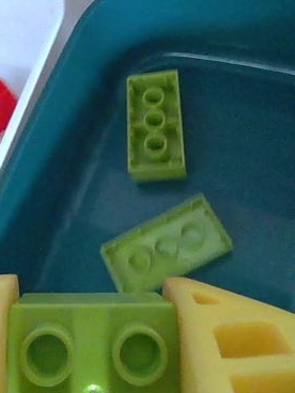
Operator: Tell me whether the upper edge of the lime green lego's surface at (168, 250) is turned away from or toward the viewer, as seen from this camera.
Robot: away
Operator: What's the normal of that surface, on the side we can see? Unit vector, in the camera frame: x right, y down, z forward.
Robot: [-0.14, -0.28, -0.95]
